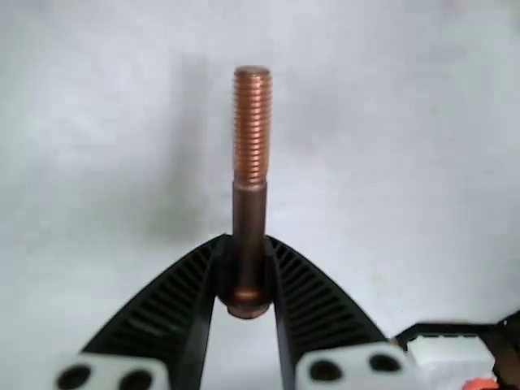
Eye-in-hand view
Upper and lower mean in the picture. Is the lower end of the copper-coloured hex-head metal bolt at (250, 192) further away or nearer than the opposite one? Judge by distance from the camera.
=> further away
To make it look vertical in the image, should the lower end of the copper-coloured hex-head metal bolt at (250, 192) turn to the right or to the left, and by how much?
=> turn it to the right by 1°
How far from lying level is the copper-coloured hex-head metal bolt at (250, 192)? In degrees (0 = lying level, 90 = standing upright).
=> 11°
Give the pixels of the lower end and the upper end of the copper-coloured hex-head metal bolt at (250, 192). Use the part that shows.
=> (247, 318) and (253, 66)
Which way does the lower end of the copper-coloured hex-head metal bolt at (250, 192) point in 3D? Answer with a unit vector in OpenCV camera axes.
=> x=-0.03, y=0.89, z=0.45
